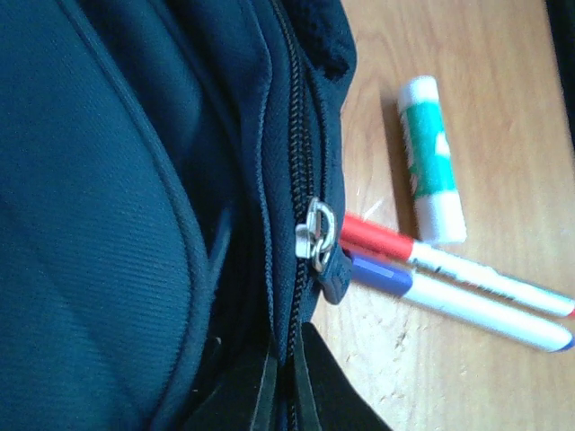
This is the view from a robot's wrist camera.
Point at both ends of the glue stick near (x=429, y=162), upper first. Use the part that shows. (x=414, y=78) and (x=442, y=244)
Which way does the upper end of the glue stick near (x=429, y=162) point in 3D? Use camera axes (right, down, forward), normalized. [-0.07, -0.97, 0.22]
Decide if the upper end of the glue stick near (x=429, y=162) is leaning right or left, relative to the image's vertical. left
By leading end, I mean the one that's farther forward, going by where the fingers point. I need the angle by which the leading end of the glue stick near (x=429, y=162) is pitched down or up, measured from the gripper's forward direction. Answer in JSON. {"direction": "up", "degrees": 53}
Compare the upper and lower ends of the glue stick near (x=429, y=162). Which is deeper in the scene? the upper end
